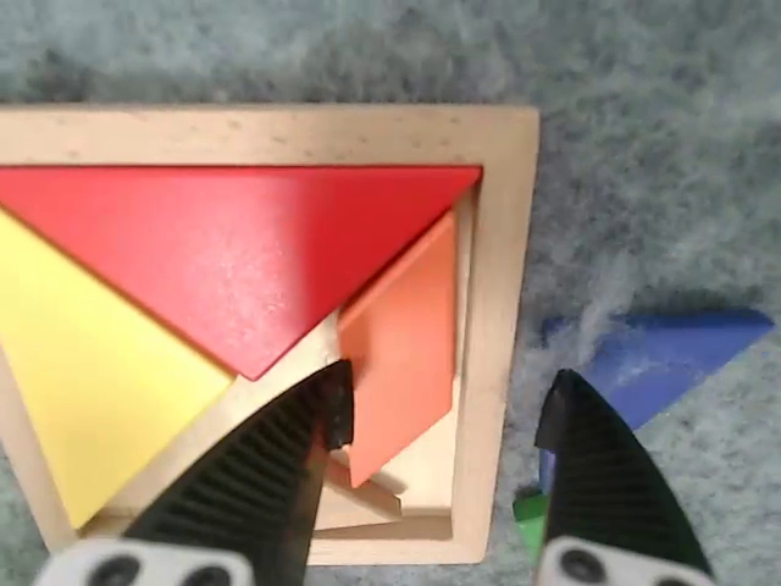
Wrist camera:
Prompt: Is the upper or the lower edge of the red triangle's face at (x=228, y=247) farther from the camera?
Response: lower

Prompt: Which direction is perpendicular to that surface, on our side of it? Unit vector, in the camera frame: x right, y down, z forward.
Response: x=-0.02, y=0.46, z=-0.89

